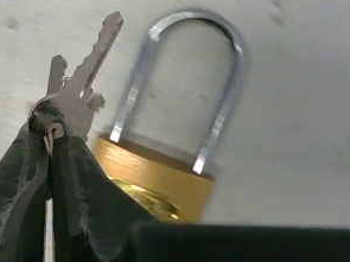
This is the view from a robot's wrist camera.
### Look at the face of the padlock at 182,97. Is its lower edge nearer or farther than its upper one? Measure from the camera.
farther

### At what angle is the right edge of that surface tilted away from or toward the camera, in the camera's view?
2 deg toward the camera

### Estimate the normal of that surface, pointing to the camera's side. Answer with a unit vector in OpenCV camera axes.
x=-0.05, y=0.23, z=-0.97

